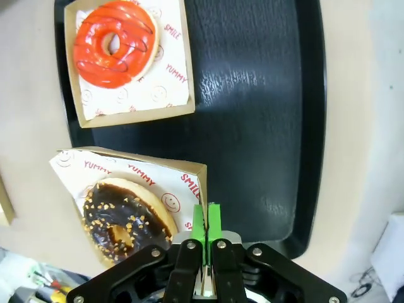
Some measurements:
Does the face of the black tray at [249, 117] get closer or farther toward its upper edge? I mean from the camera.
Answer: Closer
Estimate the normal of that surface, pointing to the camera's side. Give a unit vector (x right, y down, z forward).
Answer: x=-0.10, y=0.34, z=-0.93
